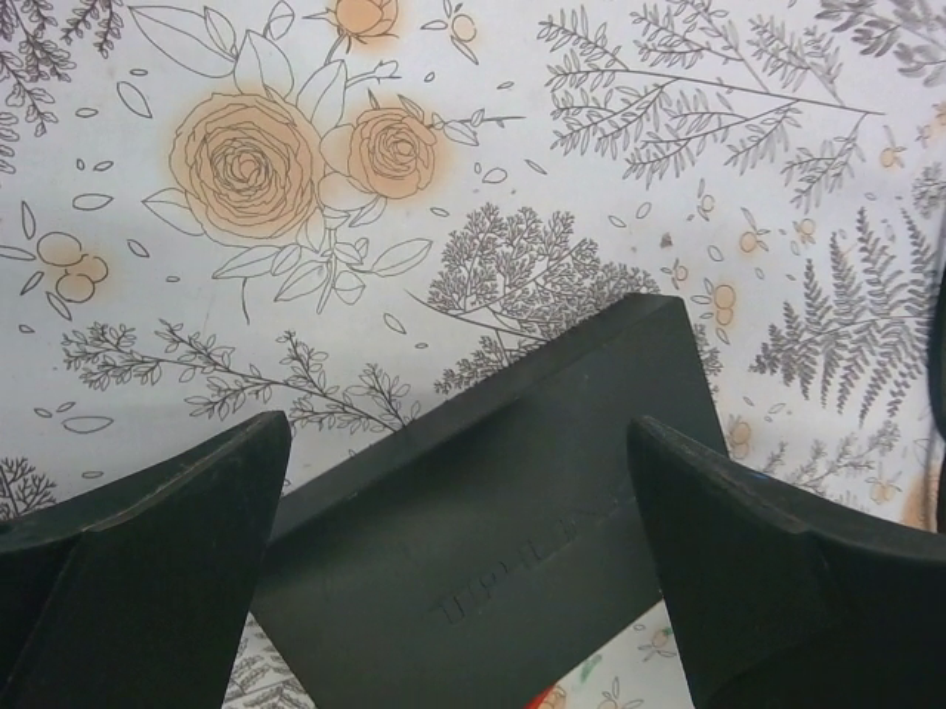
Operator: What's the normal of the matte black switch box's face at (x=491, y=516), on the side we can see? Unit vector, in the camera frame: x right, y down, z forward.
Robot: (0.36, 0.07, -0.93)
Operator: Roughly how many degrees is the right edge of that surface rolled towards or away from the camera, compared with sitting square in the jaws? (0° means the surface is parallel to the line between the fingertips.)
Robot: 20 deg away
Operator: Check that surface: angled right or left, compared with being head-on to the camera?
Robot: right
